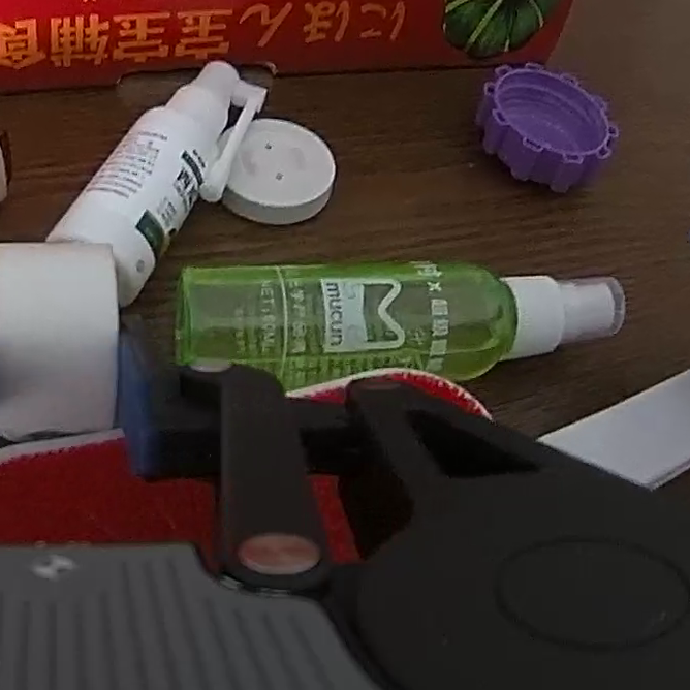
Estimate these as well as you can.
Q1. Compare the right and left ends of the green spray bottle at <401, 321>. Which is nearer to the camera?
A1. left

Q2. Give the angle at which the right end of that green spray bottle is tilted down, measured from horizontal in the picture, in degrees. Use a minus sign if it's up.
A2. 0

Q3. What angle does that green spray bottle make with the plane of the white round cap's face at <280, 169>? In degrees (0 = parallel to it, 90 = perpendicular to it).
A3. 3°

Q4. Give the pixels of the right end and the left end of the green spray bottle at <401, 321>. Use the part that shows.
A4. <624, 313> and <175, 317>

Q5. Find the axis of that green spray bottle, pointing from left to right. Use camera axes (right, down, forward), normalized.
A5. [0.93, 0.02, 0.36]

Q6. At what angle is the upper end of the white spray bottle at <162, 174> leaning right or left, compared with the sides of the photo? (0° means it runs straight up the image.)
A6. 39° right

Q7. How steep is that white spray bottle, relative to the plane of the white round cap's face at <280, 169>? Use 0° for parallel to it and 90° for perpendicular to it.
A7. 5°

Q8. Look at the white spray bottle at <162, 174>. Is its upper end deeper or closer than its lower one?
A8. deeper

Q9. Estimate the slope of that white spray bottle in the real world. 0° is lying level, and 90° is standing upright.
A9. 4°

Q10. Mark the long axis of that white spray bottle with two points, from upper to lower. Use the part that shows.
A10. <242, 74> and <81, 273>

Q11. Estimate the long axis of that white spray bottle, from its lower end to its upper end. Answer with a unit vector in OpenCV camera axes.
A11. [0.29, -0.70, 0.65]

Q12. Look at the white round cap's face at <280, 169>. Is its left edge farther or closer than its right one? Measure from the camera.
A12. closer

